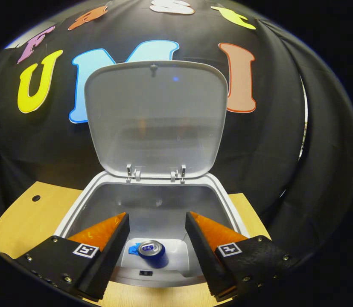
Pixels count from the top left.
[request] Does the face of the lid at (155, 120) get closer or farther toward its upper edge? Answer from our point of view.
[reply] closer
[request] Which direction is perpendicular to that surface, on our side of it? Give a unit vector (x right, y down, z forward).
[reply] (0.04, 0.50, -0.86)
